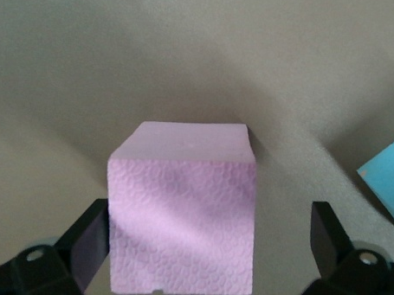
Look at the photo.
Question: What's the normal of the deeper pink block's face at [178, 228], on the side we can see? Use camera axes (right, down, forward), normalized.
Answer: (-0.08, 0.31, -0.95)

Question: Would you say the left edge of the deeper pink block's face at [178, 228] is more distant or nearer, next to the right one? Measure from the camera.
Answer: More distant

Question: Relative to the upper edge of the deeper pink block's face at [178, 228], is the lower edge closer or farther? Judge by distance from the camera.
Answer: Farther

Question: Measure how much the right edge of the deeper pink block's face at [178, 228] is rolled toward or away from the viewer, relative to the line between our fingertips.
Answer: Away by 1 degree

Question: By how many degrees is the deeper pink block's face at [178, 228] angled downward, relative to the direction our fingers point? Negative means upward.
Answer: 3

